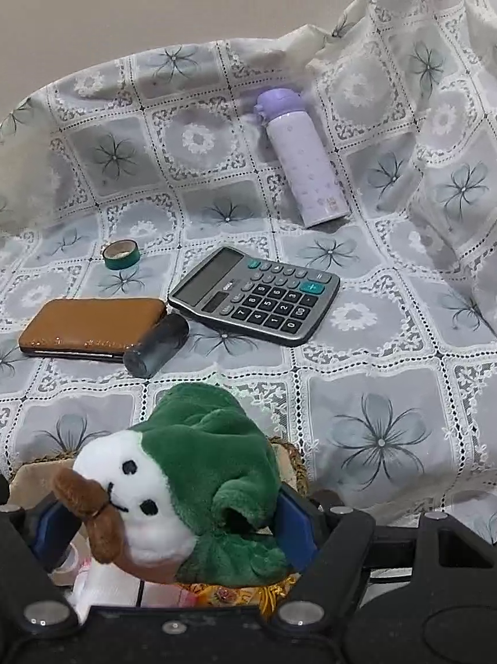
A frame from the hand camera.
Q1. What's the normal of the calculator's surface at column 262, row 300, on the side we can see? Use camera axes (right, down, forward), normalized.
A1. (-0.09, -0.77, -0.64)

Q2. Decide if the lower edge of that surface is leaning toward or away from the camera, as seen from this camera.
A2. toward the camera

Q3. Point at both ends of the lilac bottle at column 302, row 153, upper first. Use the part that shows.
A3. column 274, row 88 and column 327, row 221

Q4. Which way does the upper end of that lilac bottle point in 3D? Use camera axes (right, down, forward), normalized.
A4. (-0.30, -0.95, -0.13)

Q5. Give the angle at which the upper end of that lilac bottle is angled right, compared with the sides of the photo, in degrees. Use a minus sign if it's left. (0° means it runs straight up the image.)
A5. -22

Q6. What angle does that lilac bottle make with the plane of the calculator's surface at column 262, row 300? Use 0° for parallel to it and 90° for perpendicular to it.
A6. 57 degrees

